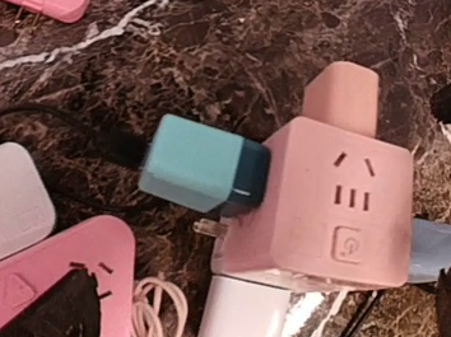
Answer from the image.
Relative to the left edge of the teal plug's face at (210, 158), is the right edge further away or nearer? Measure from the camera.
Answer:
Further away
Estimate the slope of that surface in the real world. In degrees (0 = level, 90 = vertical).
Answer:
3 deg
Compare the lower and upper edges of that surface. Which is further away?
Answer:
Upper
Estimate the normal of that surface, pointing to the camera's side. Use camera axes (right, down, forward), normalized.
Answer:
(0.25, -0.26, -0.94)
